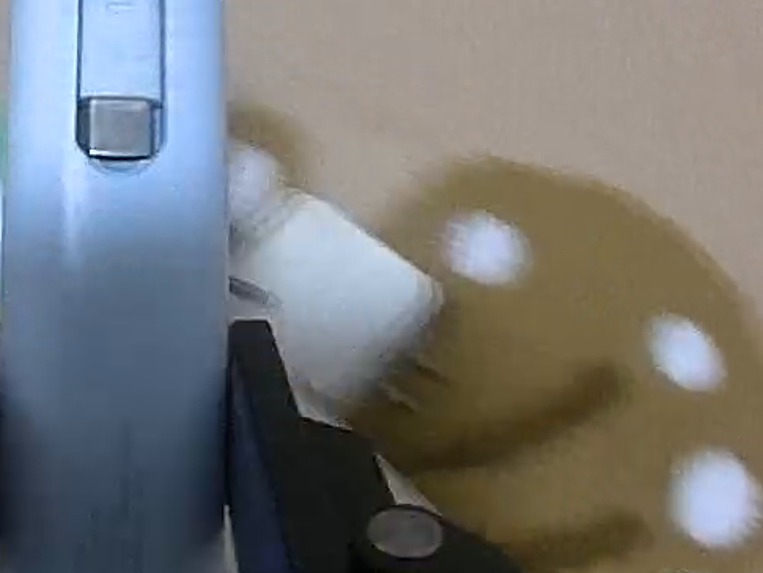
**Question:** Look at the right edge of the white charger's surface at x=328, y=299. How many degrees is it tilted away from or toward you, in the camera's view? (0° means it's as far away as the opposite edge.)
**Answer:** 3° away from me

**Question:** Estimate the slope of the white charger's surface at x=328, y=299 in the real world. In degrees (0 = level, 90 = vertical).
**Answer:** 2°

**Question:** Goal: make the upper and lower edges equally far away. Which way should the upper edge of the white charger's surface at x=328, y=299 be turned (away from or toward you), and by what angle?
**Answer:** turn it 26° toward me

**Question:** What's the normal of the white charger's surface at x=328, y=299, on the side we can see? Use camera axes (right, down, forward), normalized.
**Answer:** [0.09, -0.45, -0.89]

